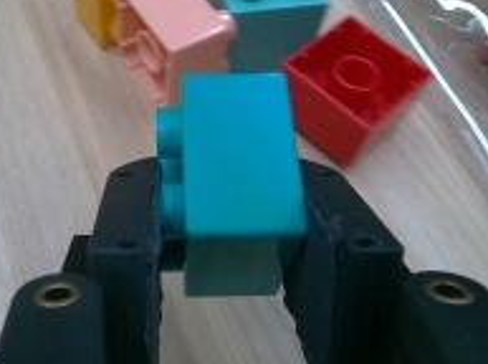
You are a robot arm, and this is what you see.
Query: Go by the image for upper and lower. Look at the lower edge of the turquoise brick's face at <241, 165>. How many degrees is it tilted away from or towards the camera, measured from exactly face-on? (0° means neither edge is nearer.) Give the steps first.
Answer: Normal (right, down, forward): x=0.10, y=-0.43, z=-0.90
Result: towards by 28°
